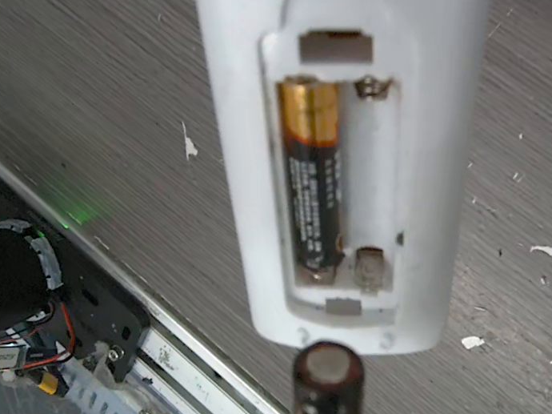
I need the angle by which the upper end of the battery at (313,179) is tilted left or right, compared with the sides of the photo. Left by 3°
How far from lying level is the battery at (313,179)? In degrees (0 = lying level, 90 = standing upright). 21°
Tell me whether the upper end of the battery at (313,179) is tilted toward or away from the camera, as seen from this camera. Toward the camera
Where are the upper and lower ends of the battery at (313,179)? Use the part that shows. (308,76) and (318,279)
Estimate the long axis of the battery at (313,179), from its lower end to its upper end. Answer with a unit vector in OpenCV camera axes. [-0.09, -0.80, -0.60]
